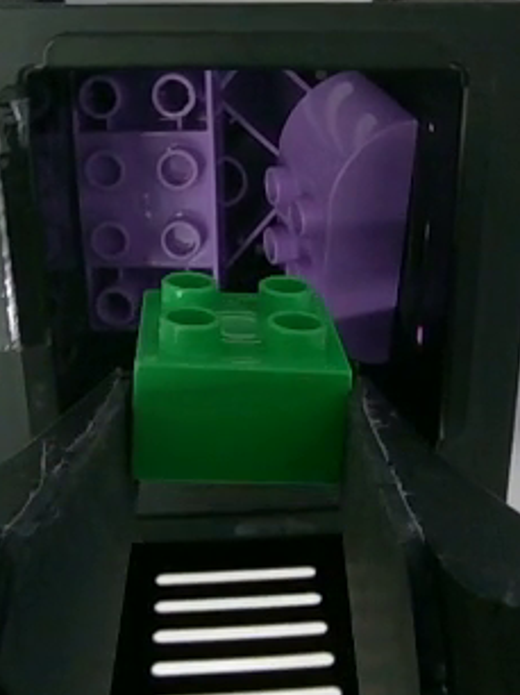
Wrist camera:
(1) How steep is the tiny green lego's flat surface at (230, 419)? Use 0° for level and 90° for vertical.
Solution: 3 deg
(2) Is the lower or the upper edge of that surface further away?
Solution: lower
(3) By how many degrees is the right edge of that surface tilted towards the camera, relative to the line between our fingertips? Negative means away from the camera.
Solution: -3
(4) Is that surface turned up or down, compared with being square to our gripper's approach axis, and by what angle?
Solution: 31 deg up
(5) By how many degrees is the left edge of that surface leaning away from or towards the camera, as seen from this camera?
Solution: 0 deg
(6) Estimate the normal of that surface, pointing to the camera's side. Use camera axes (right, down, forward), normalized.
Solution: (0.03, 0.39, -0.92)
